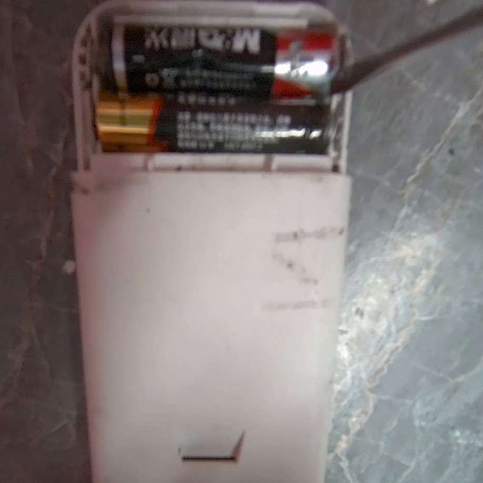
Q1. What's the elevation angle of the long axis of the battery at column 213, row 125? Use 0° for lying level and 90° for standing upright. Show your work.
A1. Ends: left column 95, row 121; right column 331, row 130
Axis, right to left (right, down, forward): (-0.99, -0.04, -0.13)
Up: (0.09, 0.03, -1.00)
Result: 2°

